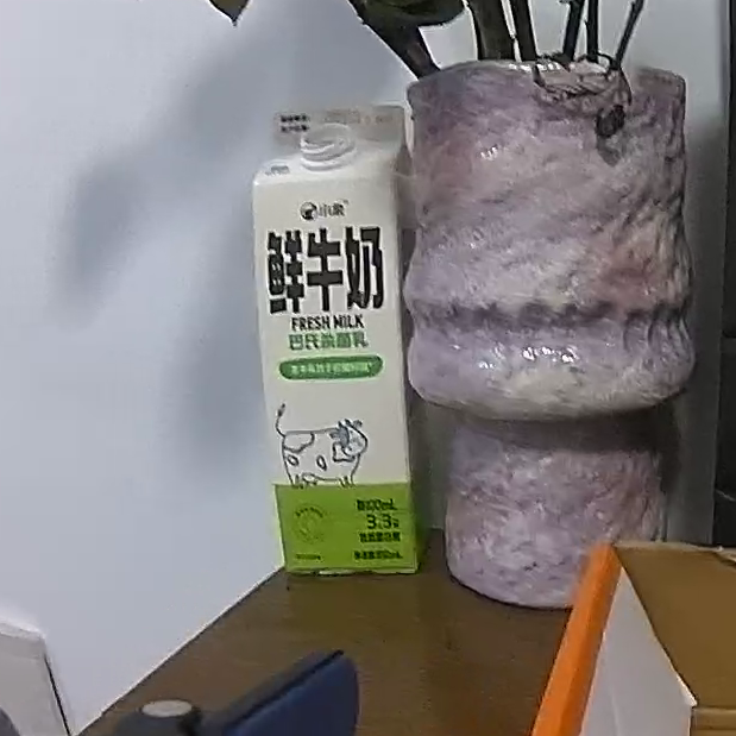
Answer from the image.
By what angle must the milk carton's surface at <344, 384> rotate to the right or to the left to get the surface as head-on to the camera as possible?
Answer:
turn it right by 13°
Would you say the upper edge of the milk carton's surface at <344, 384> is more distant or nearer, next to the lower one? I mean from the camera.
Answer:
nearer
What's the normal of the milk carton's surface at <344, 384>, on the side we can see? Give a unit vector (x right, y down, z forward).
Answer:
x=-0.20, y=0.18, z=-0.96
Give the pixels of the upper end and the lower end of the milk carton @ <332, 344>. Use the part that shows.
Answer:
<325, 109> and <354, 578>
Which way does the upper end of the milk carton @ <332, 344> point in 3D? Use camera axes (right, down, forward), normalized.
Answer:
x=-0.07, y=-0.98, z=-0.16
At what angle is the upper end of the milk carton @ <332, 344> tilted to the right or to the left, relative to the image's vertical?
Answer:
left by 4°
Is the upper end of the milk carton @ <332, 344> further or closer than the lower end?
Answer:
closer
